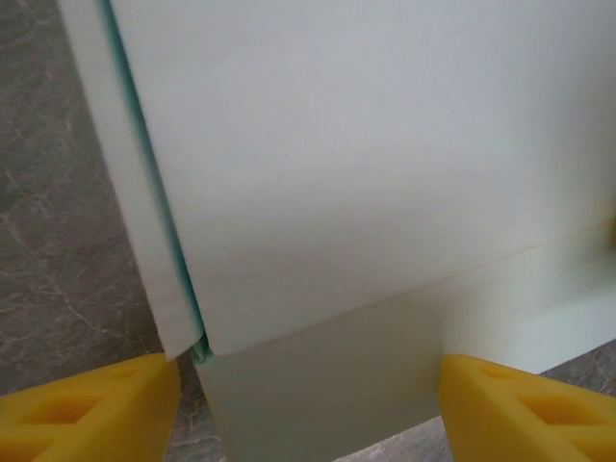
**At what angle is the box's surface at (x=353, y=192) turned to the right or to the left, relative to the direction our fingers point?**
Right by 17 deg.

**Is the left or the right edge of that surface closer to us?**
Left.

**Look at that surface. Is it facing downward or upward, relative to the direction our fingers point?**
Up.

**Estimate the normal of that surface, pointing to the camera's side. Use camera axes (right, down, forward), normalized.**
x=0.27, y=0.06, z=-0.96

